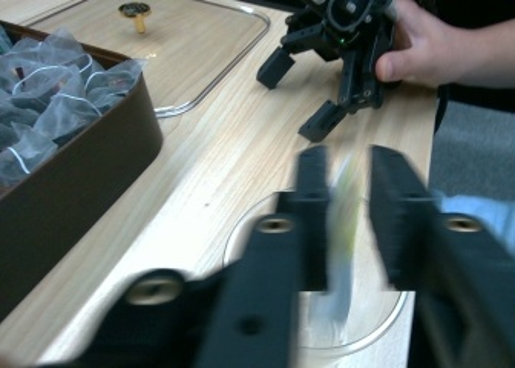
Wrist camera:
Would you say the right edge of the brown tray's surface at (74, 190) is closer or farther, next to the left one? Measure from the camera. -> farther
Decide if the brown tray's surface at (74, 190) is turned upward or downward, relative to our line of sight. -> down
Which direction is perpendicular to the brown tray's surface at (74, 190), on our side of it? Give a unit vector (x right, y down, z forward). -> x=0.91, y=0.30, z=-0.30
